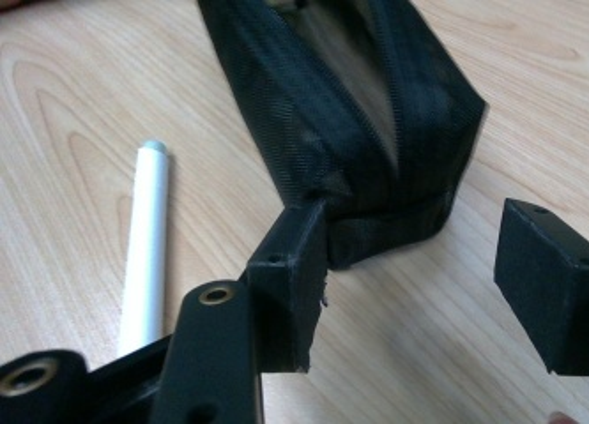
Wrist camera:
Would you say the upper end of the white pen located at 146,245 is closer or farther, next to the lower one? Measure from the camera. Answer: farther
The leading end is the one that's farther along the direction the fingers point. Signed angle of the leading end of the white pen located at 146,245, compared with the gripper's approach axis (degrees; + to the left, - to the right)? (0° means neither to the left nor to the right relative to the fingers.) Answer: 19
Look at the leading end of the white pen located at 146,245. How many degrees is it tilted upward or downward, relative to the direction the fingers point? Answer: up by 38°
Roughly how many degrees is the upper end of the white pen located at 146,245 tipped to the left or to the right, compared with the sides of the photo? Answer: right by 4°
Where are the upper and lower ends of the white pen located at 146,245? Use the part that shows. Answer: 153,141 and 139,354
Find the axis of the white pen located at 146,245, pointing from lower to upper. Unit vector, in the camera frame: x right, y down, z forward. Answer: (-0.15, -0.80, 0.58)
